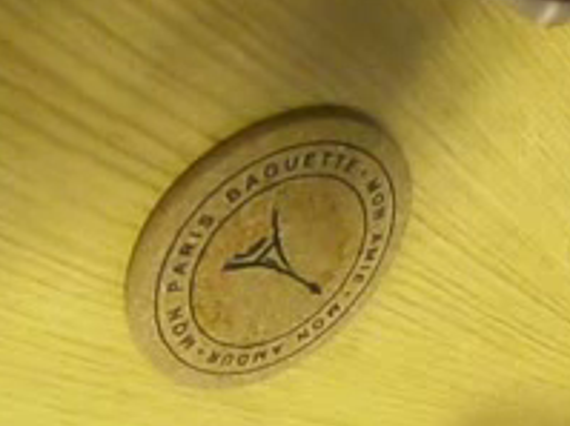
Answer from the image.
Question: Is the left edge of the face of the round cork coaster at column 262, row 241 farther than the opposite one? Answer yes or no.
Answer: no

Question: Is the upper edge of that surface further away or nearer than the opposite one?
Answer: nearer

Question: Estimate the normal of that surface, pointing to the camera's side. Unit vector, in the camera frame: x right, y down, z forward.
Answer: x=0.55, y=0.34, z=-0.76

